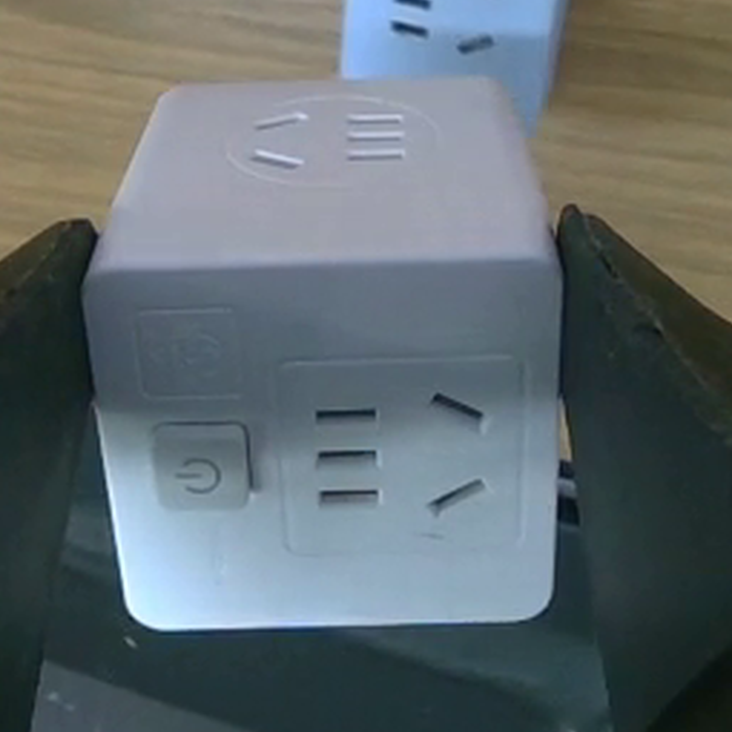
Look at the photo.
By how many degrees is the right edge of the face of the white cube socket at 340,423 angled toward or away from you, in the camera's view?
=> 2° toward
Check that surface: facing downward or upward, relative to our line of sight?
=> Down
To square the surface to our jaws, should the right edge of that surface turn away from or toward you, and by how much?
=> 0°
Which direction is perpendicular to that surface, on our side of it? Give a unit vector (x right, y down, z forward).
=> [-0.01, 0.50, -0.86]
